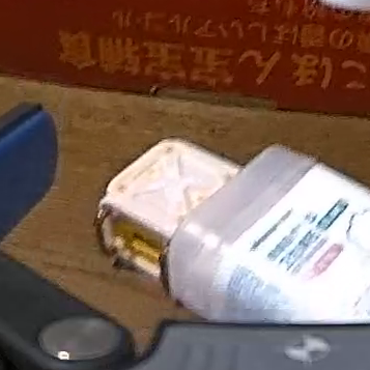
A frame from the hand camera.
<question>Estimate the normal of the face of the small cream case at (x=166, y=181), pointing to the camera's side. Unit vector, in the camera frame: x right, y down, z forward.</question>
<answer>(-0.05, -0.73, -0.68)</answer>
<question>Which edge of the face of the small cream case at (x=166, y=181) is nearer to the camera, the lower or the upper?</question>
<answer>the lower edge</answer>
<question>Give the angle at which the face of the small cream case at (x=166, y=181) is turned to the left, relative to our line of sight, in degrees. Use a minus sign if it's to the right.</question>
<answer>5</answer>
